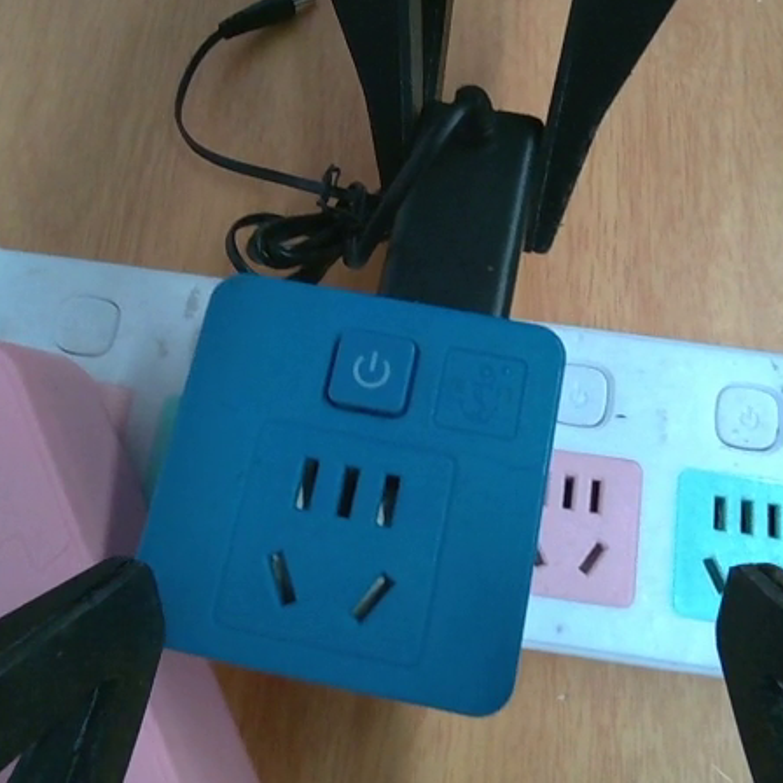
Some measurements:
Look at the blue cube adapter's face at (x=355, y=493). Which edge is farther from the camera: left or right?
Left.
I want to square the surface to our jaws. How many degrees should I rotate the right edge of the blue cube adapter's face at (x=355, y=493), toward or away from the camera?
Turn it away from the camera by 1°.
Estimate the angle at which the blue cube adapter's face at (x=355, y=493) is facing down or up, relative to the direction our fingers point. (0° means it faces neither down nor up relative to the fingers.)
Up by 41°.
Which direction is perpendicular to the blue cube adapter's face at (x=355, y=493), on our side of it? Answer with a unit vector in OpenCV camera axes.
[-0.09, -0.21, -0.97]
